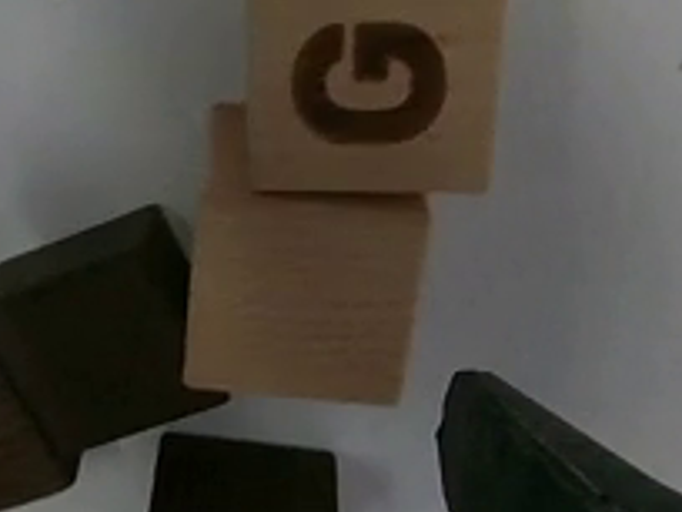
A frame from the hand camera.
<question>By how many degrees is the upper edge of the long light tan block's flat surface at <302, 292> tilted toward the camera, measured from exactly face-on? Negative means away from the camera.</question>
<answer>30</answer>
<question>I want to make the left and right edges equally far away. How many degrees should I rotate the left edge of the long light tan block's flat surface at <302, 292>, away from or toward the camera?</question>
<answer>turn it 1° toward the camera</answer>
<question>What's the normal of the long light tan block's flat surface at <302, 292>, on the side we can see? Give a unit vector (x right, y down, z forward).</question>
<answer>x=0.00, y=0.48, z=-0.88</answer>
